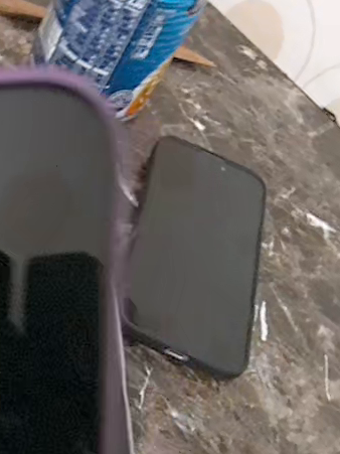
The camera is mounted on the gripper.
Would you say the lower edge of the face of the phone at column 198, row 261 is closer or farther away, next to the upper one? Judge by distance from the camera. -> Closer
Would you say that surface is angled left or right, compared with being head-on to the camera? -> Right
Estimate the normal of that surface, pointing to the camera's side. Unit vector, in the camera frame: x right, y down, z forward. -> x=0.47, y=-0.58, z=-0.66
